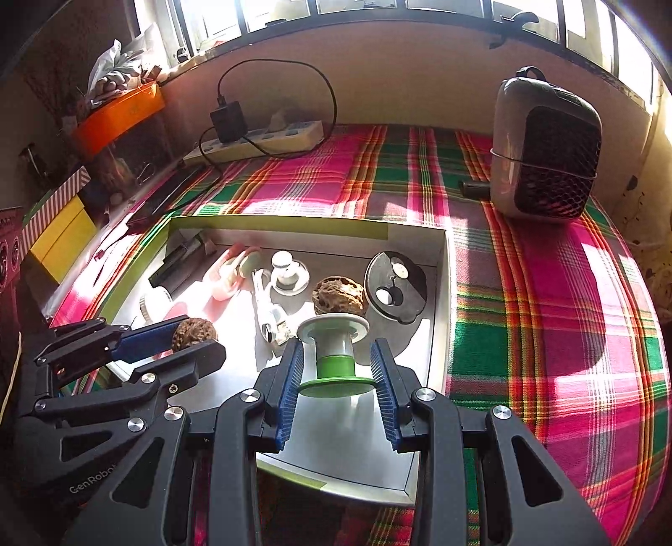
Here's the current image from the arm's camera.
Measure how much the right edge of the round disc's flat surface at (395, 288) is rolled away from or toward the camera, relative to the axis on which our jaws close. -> away by 18°
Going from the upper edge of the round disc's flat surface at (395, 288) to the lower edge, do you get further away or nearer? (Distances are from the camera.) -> nearer
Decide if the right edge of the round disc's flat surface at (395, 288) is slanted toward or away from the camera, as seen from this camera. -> away
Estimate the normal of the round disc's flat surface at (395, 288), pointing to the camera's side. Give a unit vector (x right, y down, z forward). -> x=0.31, y=-0.47, z=-0.82
